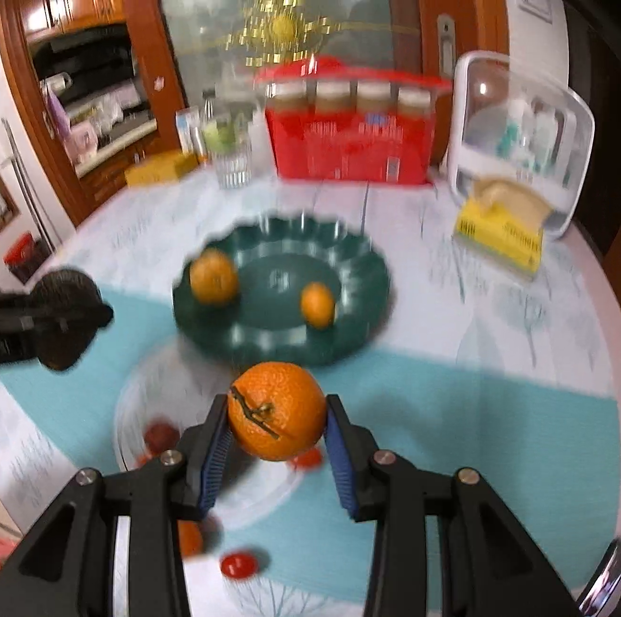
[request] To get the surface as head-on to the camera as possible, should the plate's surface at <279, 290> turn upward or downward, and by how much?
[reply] turn it downward by 44°
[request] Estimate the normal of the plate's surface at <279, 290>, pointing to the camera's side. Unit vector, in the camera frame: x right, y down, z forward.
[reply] (-0.06, -0.64, -0.77)
